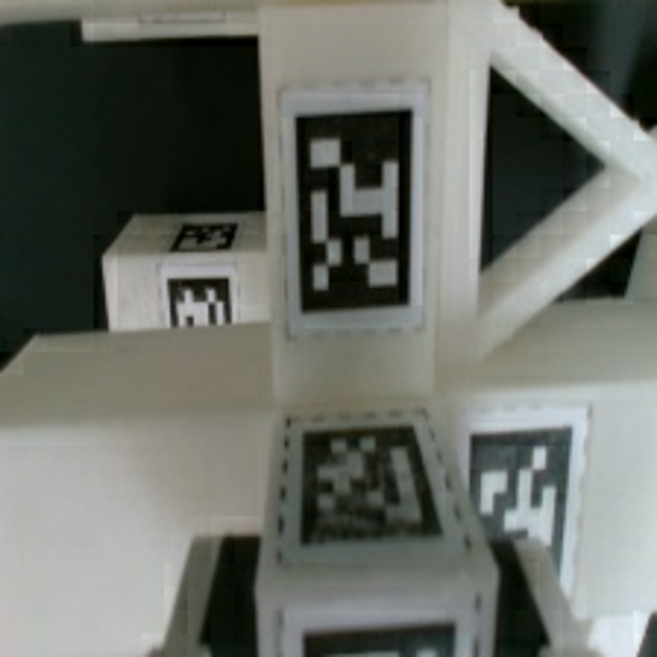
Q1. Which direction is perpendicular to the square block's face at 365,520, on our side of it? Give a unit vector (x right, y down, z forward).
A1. (-0.03, -0.96, -0.29)

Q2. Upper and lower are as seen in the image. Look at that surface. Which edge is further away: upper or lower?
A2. the upper edge

